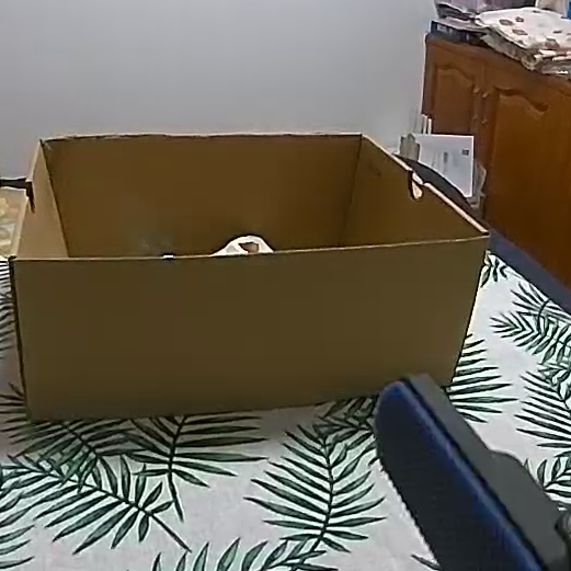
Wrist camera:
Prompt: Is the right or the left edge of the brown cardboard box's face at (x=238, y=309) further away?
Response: right

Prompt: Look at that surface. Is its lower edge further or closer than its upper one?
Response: further

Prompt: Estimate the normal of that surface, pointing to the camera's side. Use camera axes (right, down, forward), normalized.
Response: x=0.27, y=0.53, z=-0.81

